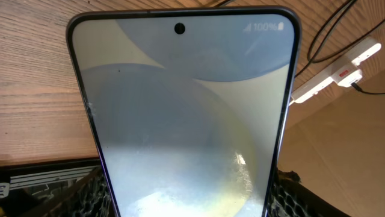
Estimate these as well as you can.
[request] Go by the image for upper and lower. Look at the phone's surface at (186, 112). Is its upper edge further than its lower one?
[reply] Nope.
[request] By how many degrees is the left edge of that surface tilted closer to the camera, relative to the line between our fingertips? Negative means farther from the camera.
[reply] -1
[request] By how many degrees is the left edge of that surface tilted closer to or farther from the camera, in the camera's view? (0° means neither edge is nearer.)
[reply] 3° farther.
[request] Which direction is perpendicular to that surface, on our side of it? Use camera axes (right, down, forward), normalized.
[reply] x=-0.02, y=0.42, z=-0.91
